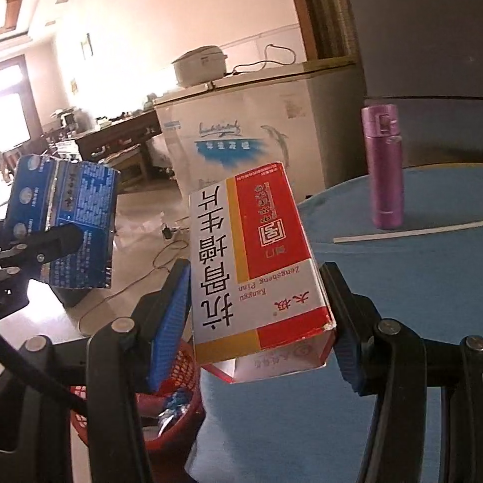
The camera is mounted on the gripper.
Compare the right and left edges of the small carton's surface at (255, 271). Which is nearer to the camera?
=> right
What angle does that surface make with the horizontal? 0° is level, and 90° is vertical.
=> 24°
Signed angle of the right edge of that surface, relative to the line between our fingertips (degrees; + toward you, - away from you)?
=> 21
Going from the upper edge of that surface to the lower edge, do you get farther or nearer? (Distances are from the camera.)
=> nearer
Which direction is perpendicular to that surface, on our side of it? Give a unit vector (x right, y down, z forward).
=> (-0.38, -0.54, -0.75)
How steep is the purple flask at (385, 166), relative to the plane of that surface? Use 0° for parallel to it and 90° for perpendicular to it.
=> 67°
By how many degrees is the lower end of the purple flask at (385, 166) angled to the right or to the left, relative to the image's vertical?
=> right by 4°
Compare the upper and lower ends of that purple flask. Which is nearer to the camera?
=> upper
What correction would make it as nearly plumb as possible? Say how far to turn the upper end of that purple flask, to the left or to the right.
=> 0°
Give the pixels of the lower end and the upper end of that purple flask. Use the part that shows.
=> (388, 228) and (379, 104)
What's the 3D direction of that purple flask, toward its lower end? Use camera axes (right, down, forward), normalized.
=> (0.24, 0.82, 0.52)
